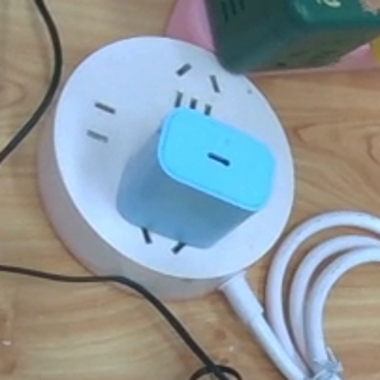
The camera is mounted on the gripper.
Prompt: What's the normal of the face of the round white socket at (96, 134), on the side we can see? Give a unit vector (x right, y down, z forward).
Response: x=0.37, y=-0.39, z=-0.84

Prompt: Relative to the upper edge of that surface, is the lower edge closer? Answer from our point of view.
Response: yep

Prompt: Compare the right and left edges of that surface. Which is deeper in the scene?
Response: right

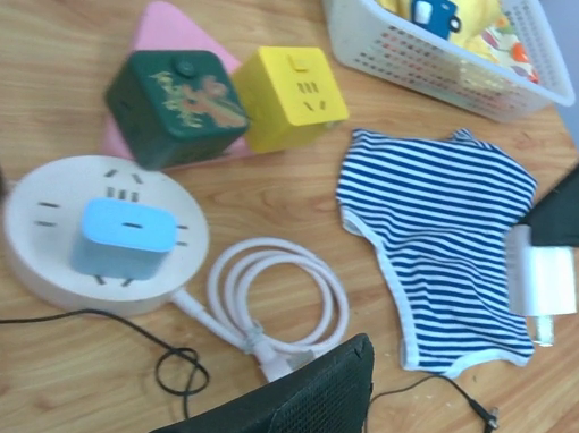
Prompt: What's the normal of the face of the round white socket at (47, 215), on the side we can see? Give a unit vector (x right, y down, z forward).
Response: x=0.38, y=-0.48, z=-0.79

